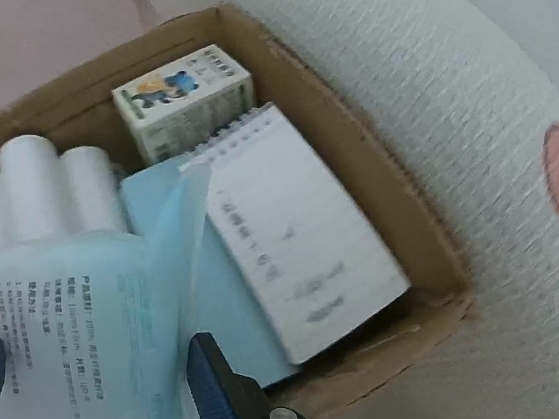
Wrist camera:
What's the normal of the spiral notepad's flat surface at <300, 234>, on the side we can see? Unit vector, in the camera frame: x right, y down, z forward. [-0.19, -0.32, -0.93]
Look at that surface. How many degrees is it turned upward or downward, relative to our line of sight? Up by 15 degrees
